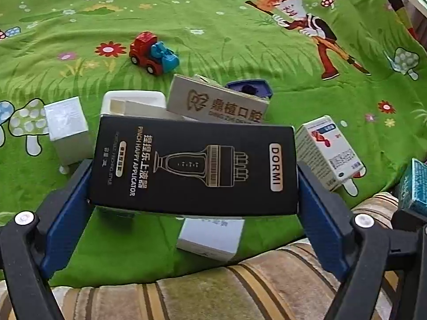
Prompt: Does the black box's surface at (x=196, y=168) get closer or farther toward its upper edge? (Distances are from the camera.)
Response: farther

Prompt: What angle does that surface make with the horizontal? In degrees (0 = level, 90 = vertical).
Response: 14°

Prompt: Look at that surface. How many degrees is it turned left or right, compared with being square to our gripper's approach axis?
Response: right by 1°

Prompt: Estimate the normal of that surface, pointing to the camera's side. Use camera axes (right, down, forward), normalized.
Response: [0.09, -0.26, -0.96]

